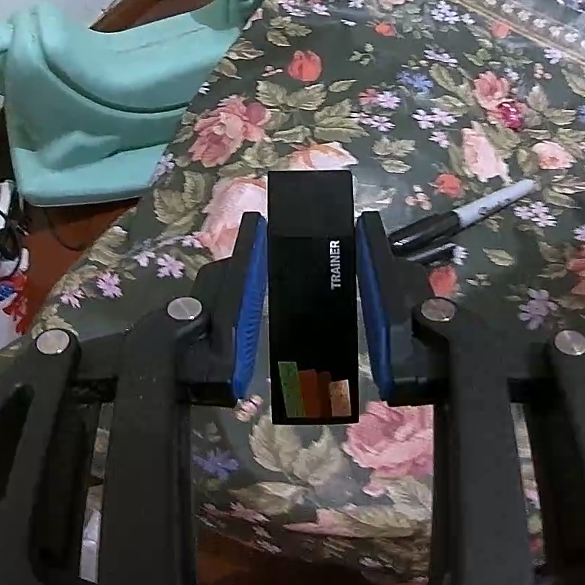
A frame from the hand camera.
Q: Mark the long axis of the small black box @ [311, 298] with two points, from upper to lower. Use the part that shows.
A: [311, 171] and [310, 423]
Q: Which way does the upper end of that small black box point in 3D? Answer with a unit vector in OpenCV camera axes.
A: x=0.01, y=-1.00, z=0.06
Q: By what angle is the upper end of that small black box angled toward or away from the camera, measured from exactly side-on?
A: Away by 3 deg.
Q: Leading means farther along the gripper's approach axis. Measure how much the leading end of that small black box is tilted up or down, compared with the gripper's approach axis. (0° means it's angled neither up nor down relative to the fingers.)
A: Up by 48 deg.
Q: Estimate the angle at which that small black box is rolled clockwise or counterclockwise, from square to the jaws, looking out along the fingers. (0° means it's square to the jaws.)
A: 0 deg.
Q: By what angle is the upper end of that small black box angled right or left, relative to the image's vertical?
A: 0 deg.
